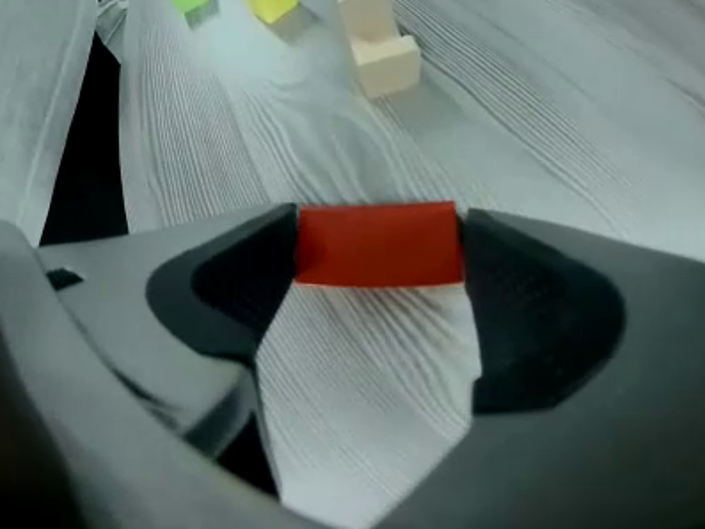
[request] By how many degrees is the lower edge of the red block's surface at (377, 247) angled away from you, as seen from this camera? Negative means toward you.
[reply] 6
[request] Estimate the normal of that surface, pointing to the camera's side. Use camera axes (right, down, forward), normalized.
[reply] [-0.19, 0.16, -0.97]
